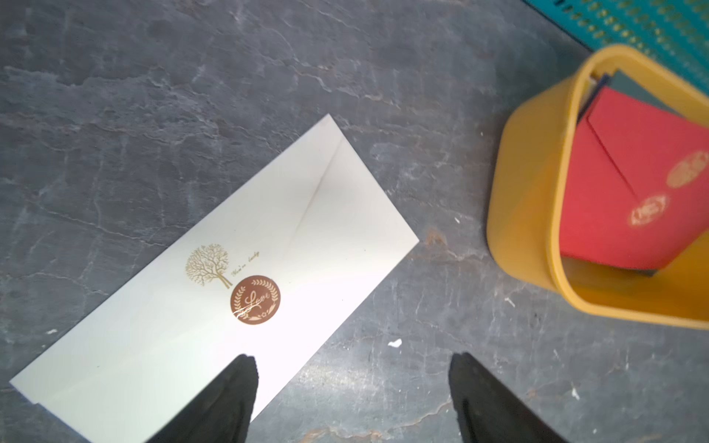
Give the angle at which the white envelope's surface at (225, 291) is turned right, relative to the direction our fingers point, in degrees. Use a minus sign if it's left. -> 19
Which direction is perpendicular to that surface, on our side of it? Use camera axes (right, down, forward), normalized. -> (0.31, 0.03, -0.95)
